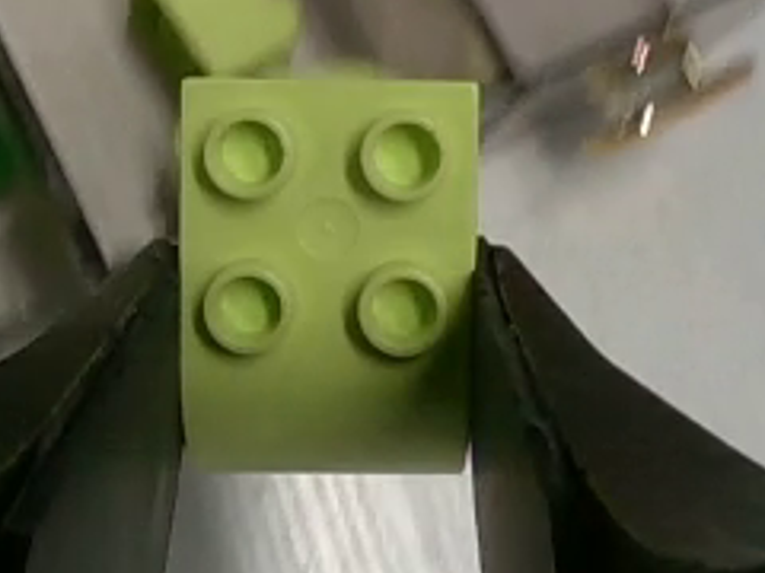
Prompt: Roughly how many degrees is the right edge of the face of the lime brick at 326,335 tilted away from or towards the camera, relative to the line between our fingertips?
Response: Away by 4°

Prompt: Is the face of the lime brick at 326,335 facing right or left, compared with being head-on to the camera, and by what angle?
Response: Right by 1°

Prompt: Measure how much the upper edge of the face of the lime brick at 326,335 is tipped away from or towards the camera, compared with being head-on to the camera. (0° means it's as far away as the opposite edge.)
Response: Towards by 15°

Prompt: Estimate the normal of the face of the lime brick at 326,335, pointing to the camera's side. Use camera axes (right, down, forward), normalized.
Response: x=0.07, y=0.22, z=-0.97

